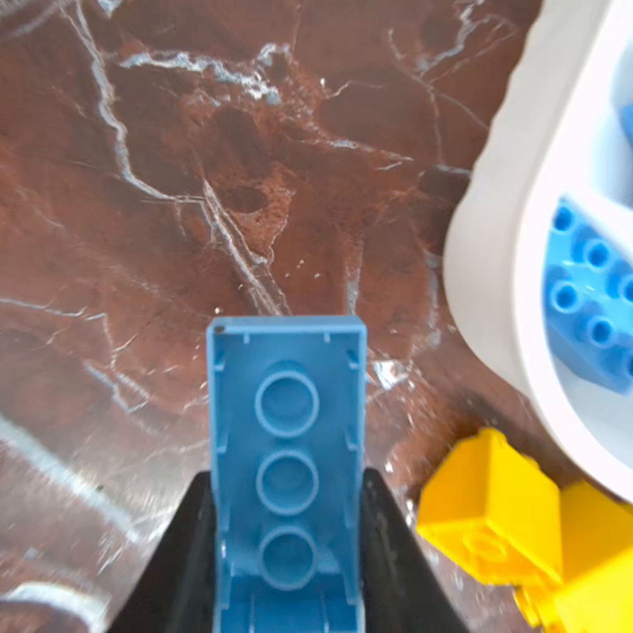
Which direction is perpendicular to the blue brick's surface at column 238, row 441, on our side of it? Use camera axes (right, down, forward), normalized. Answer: x=0.03, y=0.19, z=-0.98
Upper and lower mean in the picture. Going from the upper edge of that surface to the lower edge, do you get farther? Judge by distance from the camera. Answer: Yep.
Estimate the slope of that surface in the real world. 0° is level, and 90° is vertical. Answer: 6 degrees.
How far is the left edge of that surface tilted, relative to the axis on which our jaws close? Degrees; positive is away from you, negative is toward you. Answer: 2
